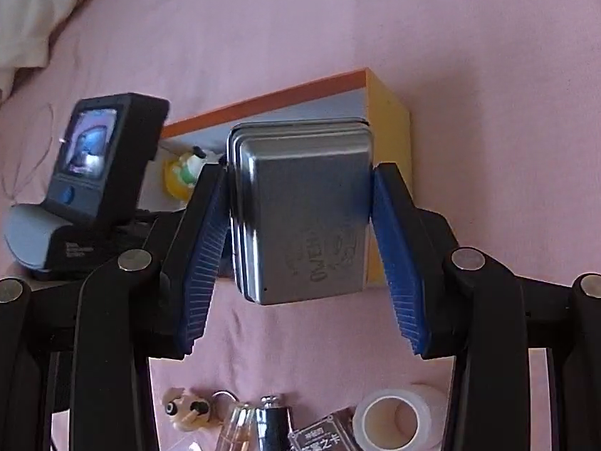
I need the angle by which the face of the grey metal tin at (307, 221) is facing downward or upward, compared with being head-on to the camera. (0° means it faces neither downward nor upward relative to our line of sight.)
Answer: 26 degrees down
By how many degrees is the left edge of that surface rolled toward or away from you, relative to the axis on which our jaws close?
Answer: 7 degrees toward
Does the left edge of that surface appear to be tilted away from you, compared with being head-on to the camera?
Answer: no
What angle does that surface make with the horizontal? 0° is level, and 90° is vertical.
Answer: 57 degrees
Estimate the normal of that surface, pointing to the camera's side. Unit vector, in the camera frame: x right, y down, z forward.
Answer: [0.13, 0.43, -0.89]
